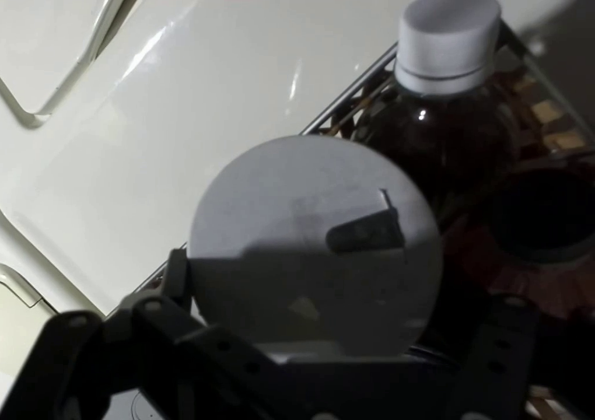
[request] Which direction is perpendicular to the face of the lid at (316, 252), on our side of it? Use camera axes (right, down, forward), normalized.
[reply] x=-0.03, y=-0.08, z=-1.00
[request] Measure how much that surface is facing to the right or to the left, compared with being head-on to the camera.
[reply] 0°
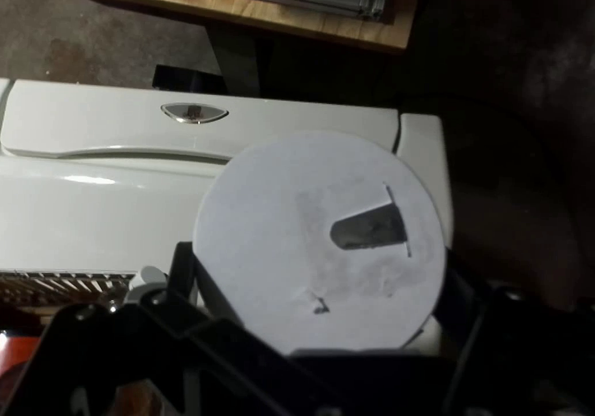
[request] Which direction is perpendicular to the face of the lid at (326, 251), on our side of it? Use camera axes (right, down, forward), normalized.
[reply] x=0.02, y=-0.25, z=-0.97
